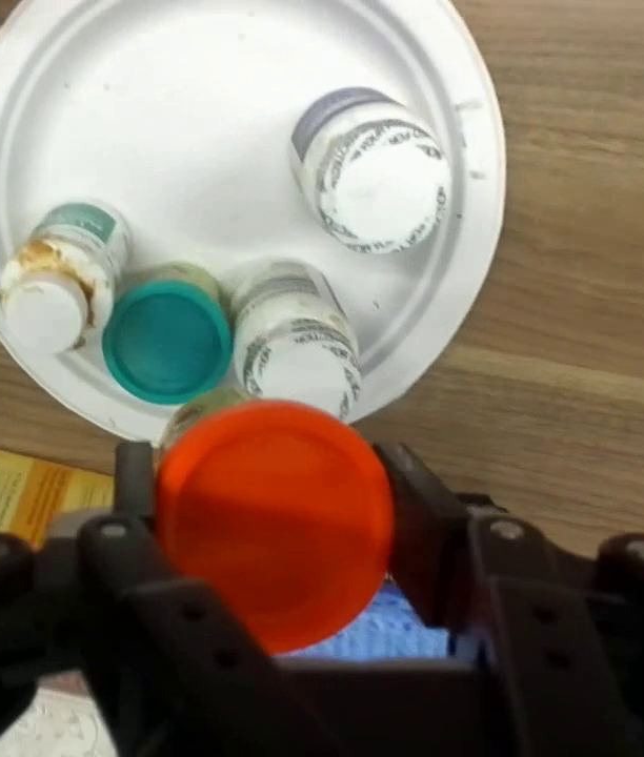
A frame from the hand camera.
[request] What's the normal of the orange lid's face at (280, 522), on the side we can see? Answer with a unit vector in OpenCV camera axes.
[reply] x=0.22, y=0.03, z=-0.97
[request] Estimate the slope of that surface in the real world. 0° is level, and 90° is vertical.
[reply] 24 degrees
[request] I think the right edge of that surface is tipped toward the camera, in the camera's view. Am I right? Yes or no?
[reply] No
